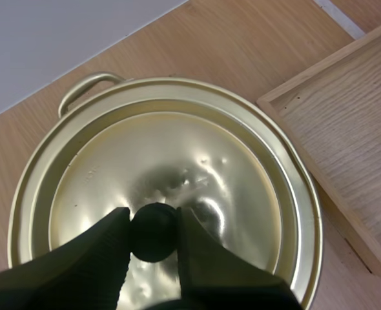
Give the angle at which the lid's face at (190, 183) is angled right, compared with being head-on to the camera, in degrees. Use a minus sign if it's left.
0
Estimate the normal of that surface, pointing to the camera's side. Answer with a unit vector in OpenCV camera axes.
x=-0.01, y=-0.11, z=-0.99
